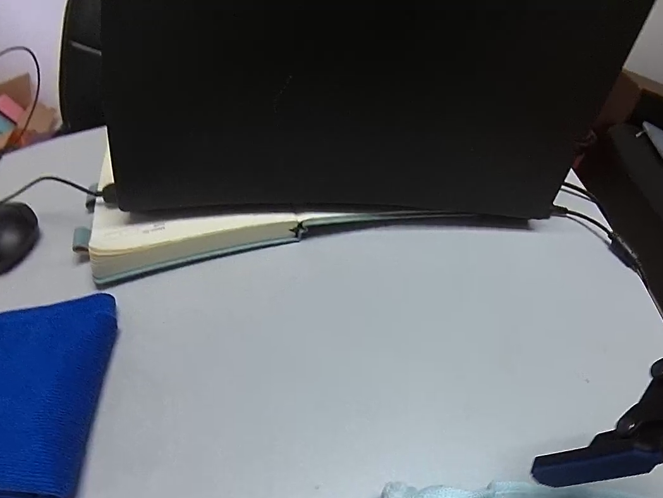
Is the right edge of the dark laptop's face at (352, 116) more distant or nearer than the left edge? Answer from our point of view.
more distant
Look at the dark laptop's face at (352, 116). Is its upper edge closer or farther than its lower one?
closer
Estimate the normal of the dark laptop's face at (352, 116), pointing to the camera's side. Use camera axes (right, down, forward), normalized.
(0.13, 0.66, -0.74)
